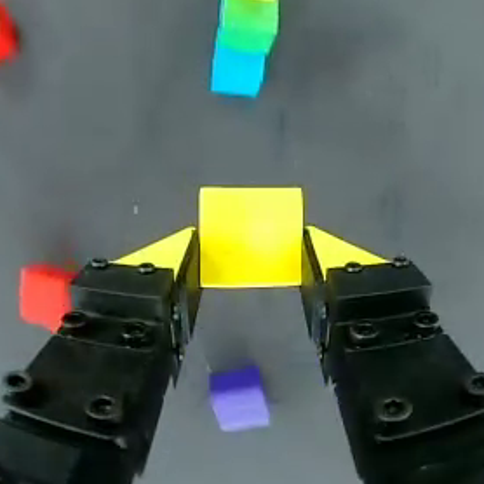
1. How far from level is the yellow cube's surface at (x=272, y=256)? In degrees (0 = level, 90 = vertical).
5 deg
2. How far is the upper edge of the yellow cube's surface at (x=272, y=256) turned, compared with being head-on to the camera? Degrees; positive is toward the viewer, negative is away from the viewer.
6
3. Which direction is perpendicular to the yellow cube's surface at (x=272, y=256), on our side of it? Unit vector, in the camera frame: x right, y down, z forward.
x=0.00, y=0.06, z=-1.00
